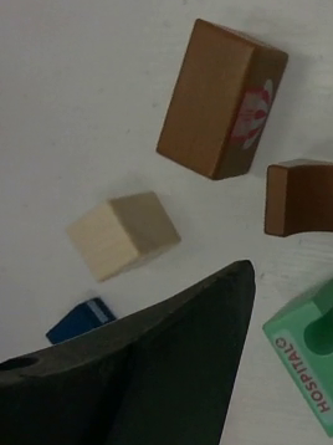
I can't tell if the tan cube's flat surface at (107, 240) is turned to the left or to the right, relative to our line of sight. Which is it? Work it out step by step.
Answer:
Normal (right, down, forward): [-0.61, 0.16, -0.77]
Result: Left
